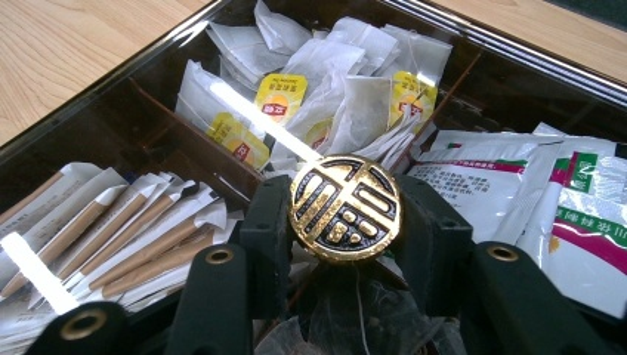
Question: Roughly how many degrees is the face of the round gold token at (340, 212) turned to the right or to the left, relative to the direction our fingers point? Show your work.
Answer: Normal (right, down, forward): (-0.07, -0.45, -0.89)
Fingers: (-0.01, -0.31, 0.95)
Result: To the left by 6 degrees

